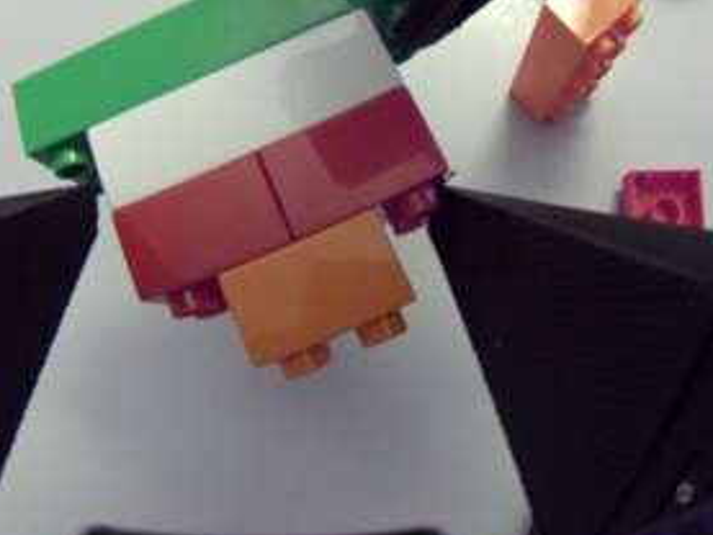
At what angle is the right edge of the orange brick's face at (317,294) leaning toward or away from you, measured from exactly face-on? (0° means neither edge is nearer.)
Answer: 4 degrees toward
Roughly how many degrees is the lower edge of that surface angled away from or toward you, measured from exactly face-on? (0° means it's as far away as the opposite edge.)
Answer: 2 degrees toward
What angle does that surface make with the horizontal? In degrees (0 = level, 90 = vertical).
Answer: 3 degrees
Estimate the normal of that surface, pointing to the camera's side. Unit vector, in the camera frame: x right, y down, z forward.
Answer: x=-0.01, y=-0.08, z=-1.00
